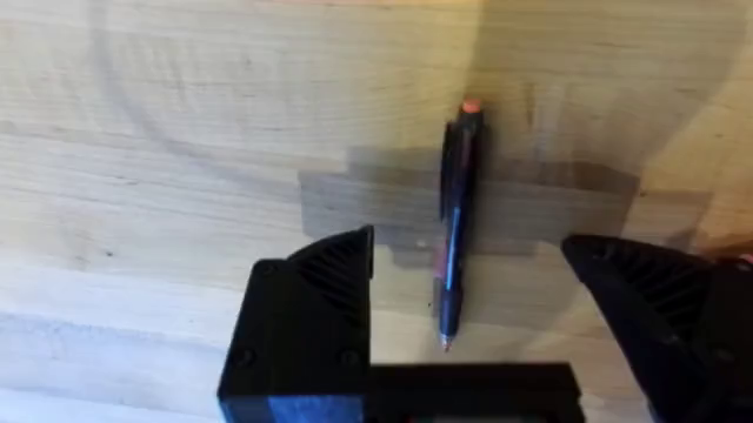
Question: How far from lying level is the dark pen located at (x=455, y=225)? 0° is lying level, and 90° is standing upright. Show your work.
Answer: Ends: upper (x=464, y=100); lower (x=447, y=351)
Axis, lower to upper (right, down, forward): x=-0.04, y=-0.85, z=-0.52
Up: x=-0.09, y=0.52, z=-0.85
Result: 0°

